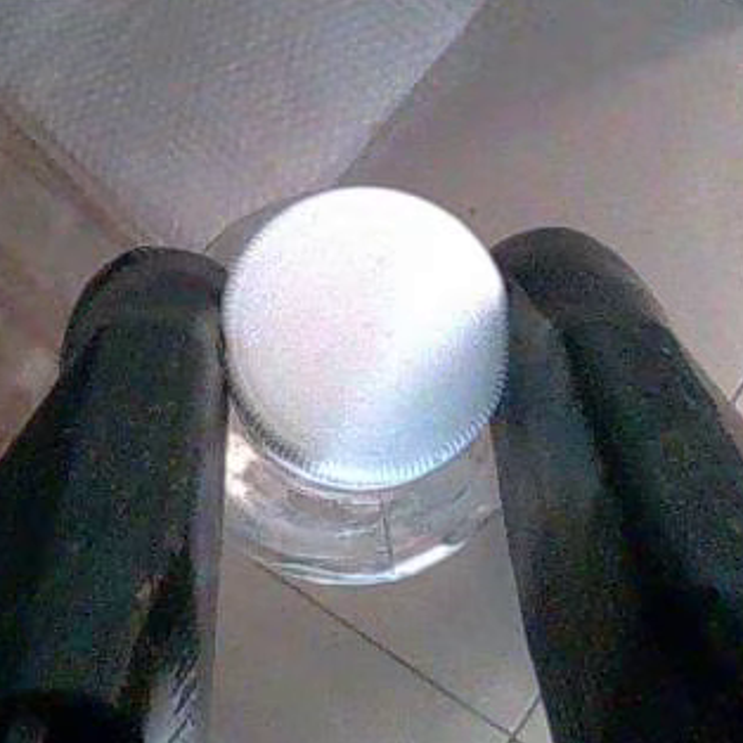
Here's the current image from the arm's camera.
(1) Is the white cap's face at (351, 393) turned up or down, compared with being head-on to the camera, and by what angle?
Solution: Down by 7°.
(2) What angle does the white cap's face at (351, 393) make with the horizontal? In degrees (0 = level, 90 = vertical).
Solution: 8°.
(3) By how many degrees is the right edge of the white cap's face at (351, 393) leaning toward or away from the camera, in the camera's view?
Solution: Toward by 3°.
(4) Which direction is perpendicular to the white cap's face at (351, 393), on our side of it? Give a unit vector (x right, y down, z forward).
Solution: [-0.03, 0.10, -0.99]
